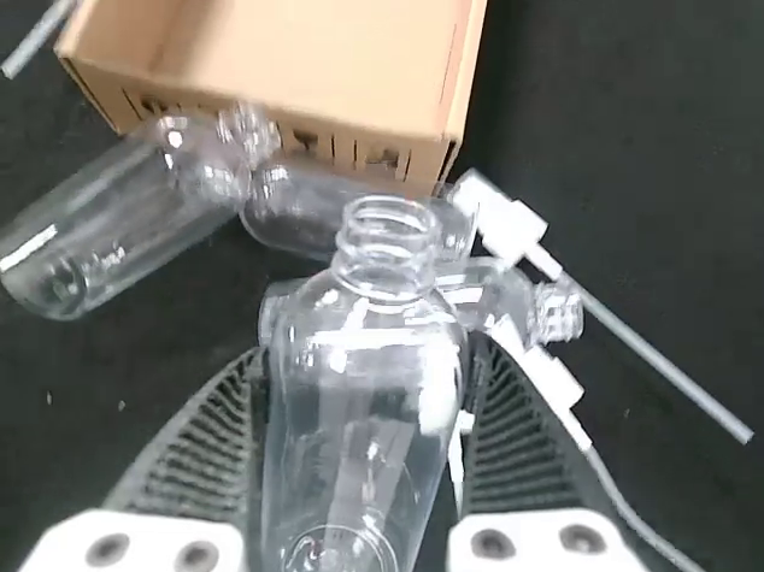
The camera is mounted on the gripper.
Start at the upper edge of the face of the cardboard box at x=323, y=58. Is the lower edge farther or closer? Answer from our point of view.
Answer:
closer
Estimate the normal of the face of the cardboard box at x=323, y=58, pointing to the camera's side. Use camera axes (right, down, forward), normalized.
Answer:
x=0.06, y=-0.32, z=-0.94
